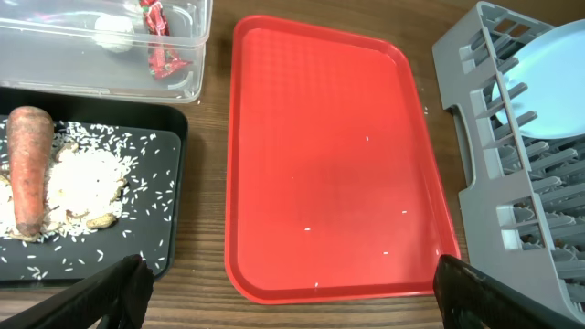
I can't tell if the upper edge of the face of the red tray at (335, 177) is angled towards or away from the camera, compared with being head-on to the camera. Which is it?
away from the camera
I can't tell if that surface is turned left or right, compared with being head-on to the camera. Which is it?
right
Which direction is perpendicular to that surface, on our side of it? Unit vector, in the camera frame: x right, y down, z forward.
x=0.27, y=-0.40, z=-0.88
